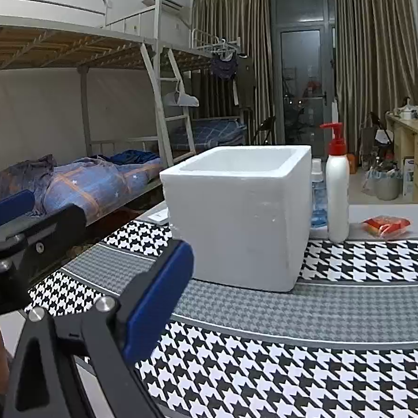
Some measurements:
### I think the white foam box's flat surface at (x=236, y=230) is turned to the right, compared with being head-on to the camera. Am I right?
no

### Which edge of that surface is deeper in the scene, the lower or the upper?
lower

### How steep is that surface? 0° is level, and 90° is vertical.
89 degrees

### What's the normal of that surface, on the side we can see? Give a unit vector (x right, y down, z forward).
(-0.47, 0.38, -0.80)

